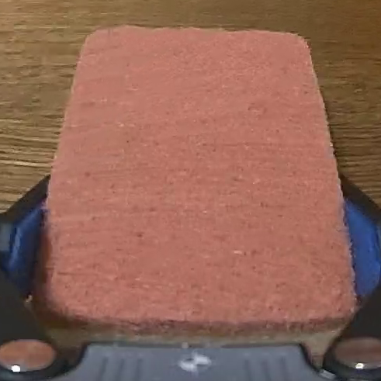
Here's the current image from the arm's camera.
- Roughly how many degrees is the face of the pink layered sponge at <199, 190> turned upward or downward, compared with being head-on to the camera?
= 40 degrees up.
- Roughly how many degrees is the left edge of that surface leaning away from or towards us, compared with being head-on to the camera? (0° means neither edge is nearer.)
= 2 degrees towards.
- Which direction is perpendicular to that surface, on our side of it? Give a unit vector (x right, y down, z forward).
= x=0.02, y=-0.64, z=-0.77
